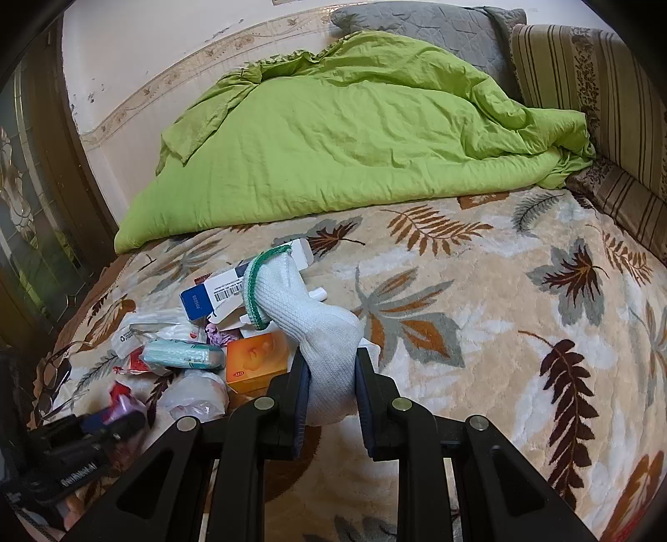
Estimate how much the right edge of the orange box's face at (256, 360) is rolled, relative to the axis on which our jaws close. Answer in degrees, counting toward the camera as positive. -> 12
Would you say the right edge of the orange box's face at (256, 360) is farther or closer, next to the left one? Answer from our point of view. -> Closer
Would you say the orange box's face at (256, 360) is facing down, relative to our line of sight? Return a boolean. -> False
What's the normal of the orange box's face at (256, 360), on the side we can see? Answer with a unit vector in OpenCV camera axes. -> [-0.19, -0.75, -0.63]
